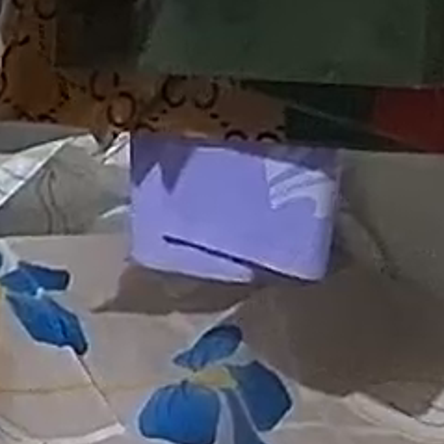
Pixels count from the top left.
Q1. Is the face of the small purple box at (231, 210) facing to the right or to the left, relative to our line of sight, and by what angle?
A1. left by 36°

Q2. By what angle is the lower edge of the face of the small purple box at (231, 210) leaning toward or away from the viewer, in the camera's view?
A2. away by 19°

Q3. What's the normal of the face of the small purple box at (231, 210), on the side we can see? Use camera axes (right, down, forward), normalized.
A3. x=-0.58, y=0.27, z=-0.77

